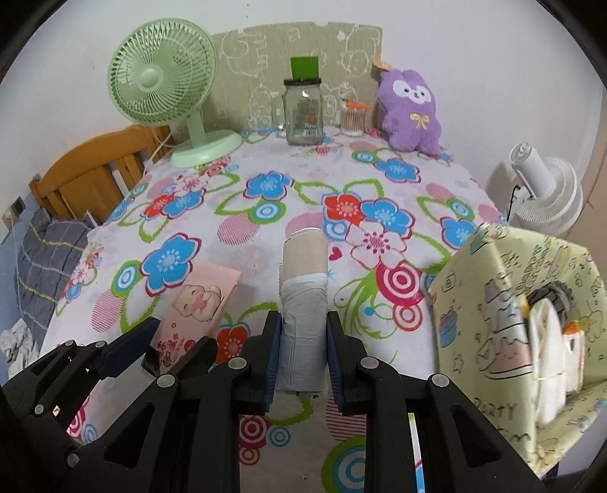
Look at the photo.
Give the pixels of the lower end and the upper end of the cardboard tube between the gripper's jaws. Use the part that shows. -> [301, 398] and [307, 227]
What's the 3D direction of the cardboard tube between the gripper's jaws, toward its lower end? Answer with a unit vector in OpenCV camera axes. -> [-0.03, 0.85, -0.53]
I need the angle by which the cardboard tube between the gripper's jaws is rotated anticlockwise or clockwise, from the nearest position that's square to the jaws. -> clockwise by 3 degrees
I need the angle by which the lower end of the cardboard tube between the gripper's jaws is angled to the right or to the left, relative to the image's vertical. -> to the left by 2 degrees
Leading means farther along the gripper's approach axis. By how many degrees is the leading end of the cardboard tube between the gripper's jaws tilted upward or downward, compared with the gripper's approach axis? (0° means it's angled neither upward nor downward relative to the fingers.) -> upward by 47 degrees
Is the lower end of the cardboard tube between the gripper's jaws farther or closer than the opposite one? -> closer
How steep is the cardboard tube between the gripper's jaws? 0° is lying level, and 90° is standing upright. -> 11 degrees
